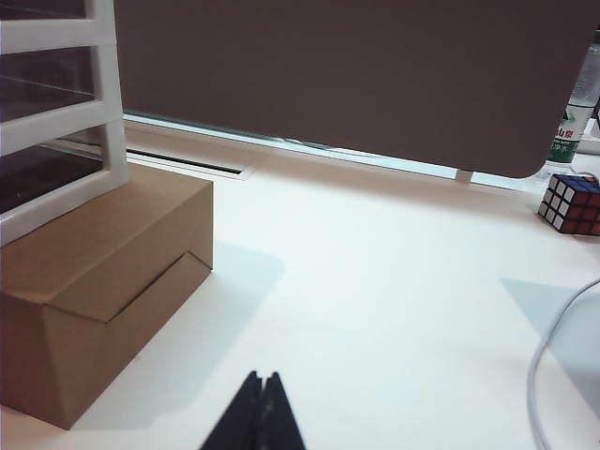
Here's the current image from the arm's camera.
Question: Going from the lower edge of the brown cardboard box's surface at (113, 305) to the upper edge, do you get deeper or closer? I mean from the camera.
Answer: Closer

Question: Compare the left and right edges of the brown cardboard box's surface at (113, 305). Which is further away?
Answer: Right

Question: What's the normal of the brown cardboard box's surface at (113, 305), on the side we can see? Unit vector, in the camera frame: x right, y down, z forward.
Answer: (0.95, 0.22, -0.23)

